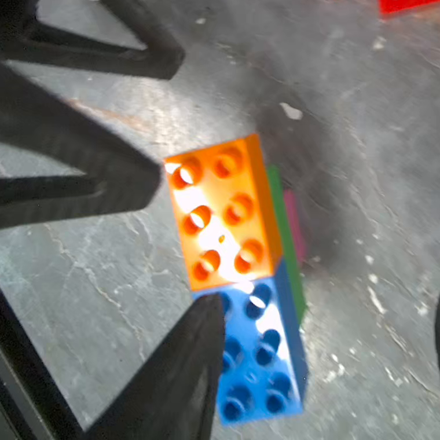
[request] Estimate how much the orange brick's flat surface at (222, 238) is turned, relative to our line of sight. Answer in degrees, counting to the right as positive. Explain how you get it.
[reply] Normal (right, down, forward): (-0.32, 0.28, -0.90)
Result: -19
